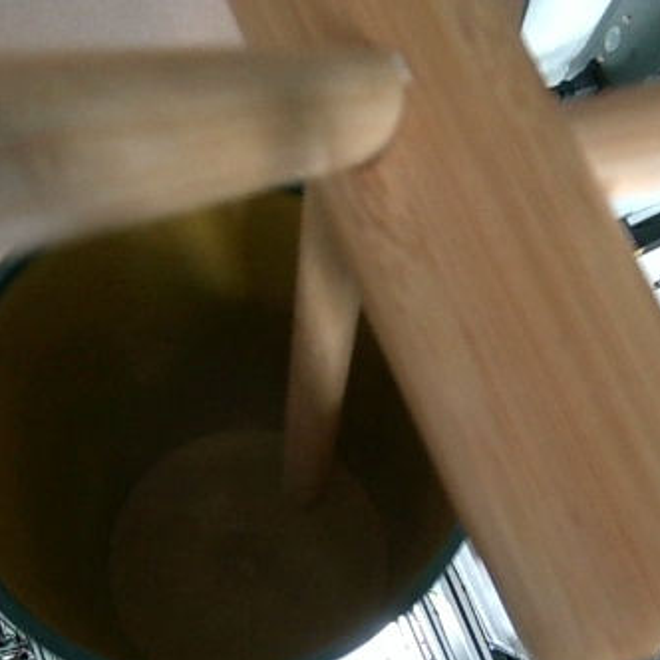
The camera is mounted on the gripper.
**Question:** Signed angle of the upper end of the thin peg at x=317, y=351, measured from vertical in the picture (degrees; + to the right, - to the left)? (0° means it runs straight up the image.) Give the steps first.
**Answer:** Ends: upper x=331, y=189; lower x=305, y=504
Result: 5

